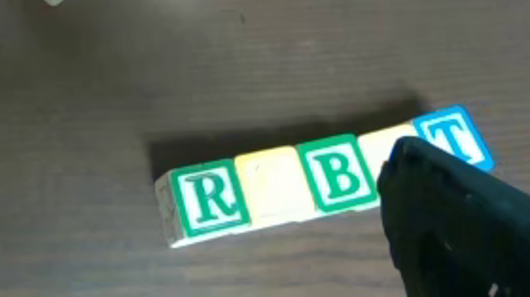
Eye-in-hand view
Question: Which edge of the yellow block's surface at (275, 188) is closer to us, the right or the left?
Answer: left

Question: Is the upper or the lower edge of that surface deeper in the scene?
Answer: upper

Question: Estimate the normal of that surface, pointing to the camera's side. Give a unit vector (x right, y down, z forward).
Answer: (0.37, -0.23, -0.90)

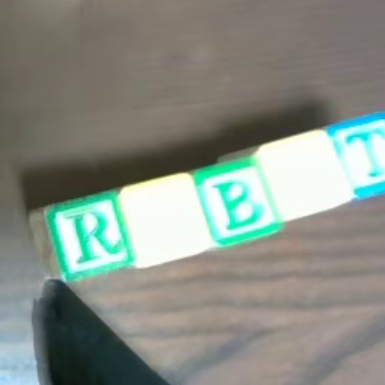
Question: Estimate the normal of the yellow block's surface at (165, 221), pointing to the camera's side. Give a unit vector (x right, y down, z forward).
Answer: (0.49, -0.11, -0.86)

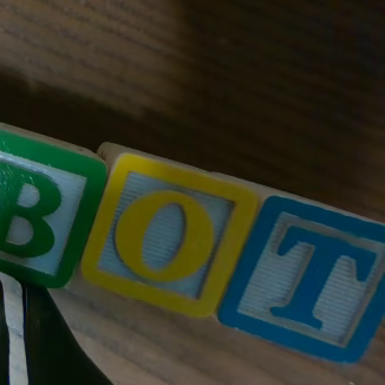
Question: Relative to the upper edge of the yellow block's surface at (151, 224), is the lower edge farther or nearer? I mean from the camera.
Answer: farther

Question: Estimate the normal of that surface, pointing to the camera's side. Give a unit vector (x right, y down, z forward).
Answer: (0.30, 0.17, -0.94)

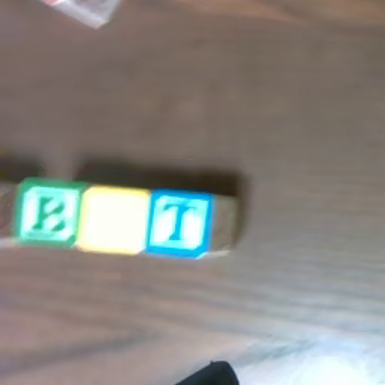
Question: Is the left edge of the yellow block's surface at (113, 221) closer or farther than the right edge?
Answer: farther

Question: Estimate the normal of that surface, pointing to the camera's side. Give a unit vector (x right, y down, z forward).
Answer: (-0.46, -0.08, -0.88)

